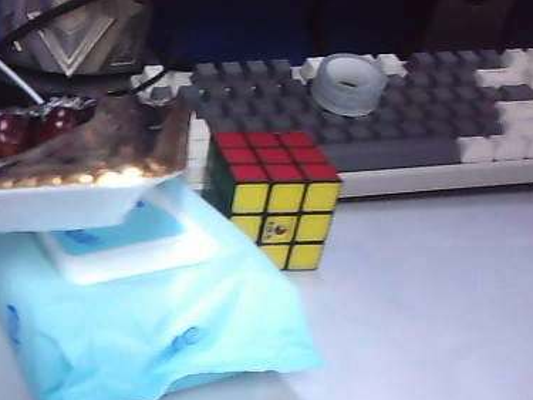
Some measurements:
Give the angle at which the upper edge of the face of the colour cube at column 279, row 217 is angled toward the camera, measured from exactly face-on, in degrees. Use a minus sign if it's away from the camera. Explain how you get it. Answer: Normal (right, down, forward): [0.23, 0.52, -0.82]
Result: 34
